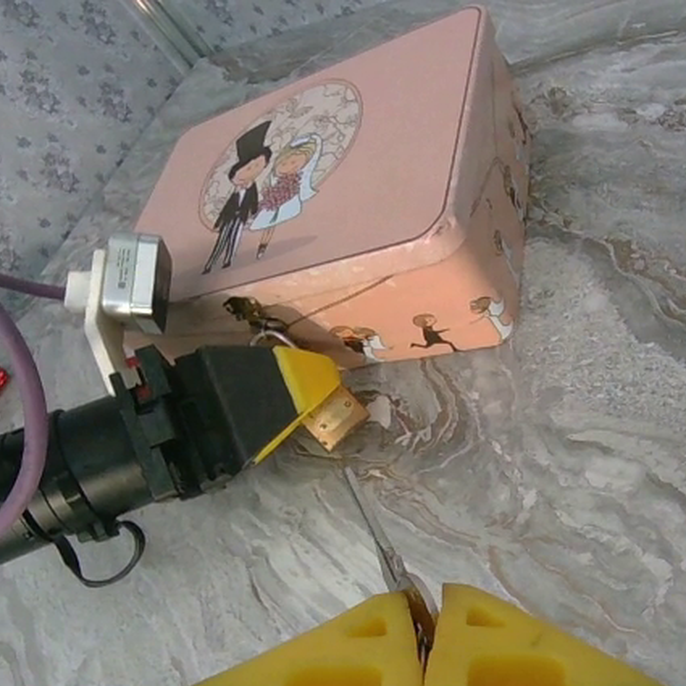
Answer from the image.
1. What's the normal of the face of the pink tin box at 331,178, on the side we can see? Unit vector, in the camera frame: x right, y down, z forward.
x=-0.55, y=-0.53, z=-0.64
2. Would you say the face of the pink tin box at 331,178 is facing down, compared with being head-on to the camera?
no
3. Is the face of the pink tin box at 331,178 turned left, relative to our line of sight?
yes
